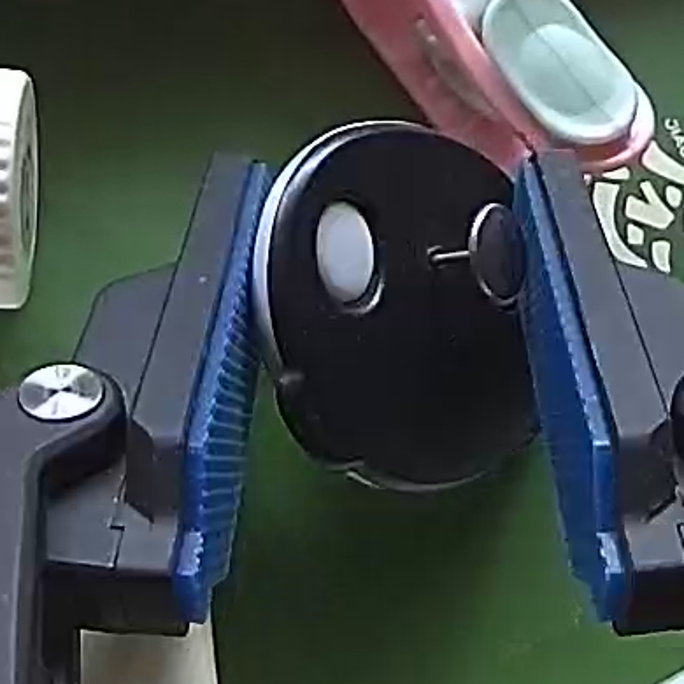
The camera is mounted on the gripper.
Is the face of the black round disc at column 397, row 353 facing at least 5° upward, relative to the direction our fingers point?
yes
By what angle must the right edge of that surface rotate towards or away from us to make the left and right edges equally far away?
turn it towards us by 28°
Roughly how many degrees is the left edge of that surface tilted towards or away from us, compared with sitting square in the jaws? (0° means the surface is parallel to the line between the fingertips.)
towards by 26°
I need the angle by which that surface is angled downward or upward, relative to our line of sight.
down by 12°
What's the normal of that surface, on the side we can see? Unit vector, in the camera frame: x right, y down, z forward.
x=0.42, y=0.18, z=-0.89
